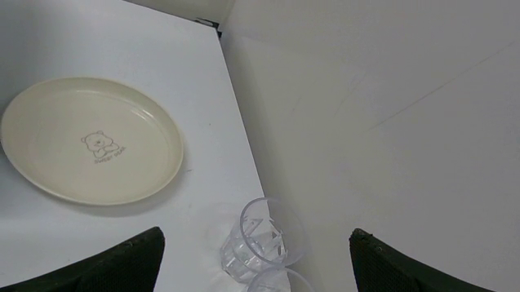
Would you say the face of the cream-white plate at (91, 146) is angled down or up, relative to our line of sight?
Up.
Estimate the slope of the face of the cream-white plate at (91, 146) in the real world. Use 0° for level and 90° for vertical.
1 deg.
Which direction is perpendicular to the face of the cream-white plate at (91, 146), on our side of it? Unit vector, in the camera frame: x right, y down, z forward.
(0.45, -0.61, -0.65)
